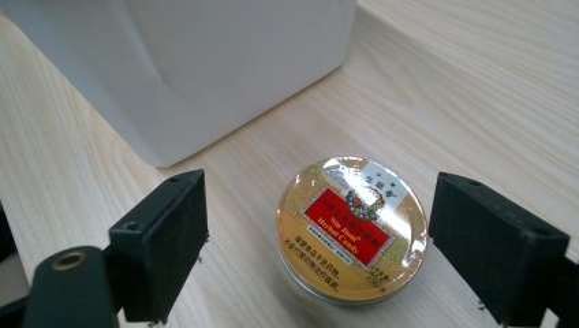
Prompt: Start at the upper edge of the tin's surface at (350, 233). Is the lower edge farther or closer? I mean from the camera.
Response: closer

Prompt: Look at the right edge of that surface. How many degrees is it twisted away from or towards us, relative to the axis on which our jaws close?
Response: 3 degrees towards

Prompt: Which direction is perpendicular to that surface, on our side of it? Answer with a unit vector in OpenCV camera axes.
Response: x=-0.03, y=-0.52, z=-0.85

